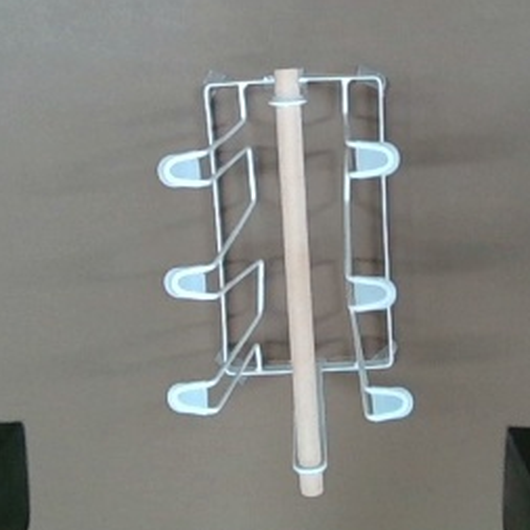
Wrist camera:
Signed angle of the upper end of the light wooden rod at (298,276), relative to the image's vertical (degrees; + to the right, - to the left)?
-4
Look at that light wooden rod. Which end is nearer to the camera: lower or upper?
The upper end.
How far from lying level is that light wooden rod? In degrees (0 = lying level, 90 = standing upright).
2°.
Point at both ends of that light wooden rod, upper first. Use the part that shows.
(285,69) and (312,495)
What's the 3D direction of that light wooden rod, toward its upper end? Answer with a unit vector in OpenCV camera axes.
(-0.07, -0.95, -0.29)
